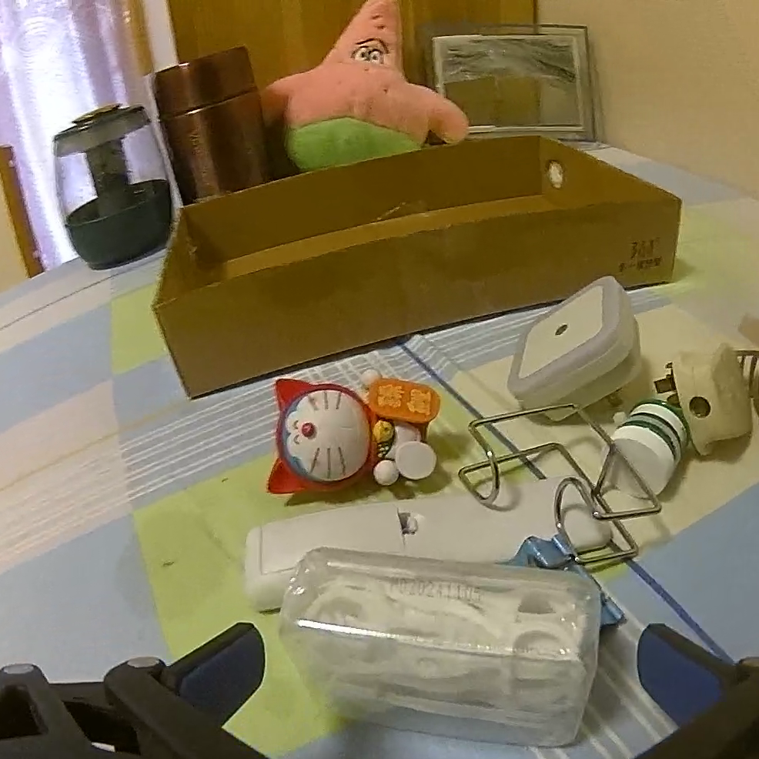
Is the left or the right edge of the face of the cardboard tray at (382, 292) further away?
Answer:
Right.
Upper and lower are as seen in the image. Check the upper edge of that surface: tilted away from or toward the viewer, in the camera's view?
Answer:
Toward.
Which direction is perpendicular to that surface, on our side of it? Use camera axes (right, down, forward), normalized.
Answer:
[0.25, 0.54, -0.81]
